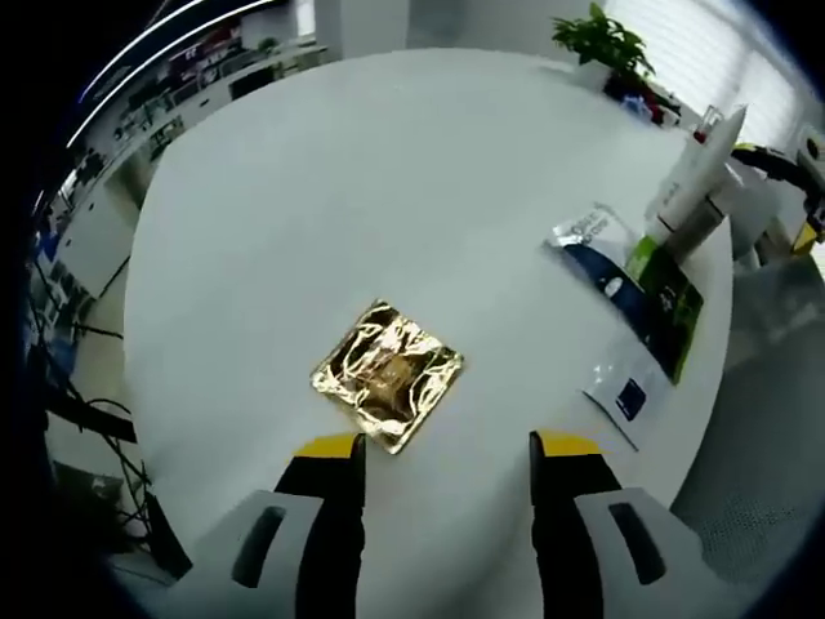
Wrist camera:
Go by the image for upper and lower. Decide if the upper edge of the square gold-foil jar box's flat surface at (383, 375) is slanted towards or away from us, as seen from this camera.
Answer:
Away from us
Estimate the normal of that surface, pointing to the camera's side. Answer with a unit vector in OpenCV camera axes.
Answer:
x=-0.02, y=-0.47, z=-0.88
